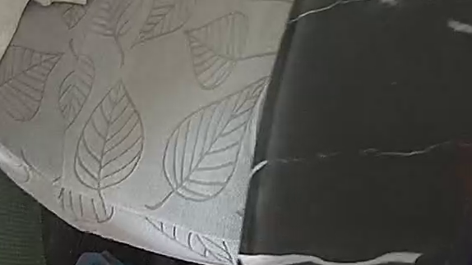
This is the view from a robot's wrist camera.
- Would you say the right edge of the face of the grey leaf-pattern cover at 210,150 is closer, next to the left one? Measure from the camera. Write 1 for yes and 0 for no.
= 1
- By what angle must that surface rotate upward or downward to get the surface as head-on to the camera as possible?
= turn it downward by 24 deg
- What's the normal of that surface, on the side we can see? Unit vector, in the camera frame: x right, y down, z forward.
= x=-0.46, y=-0.38, z=-0.80
